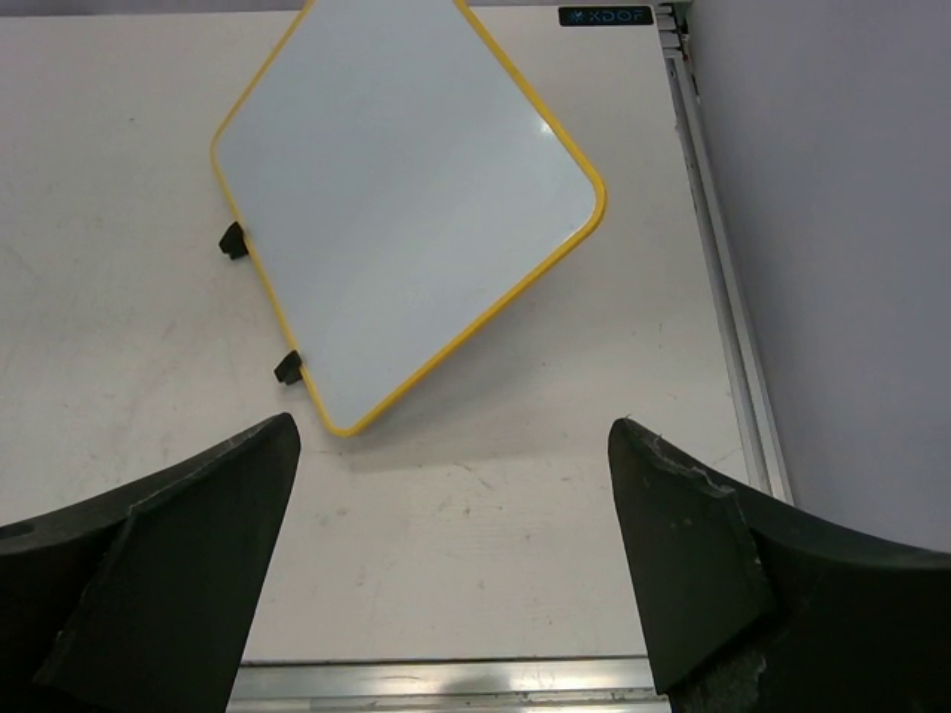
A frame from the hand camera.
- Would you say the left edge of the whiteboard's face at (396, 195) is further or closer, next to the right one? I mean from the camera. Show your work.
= Normal (right, down, forward): [-0.54, -0.07, -0.84]
Result: Further.
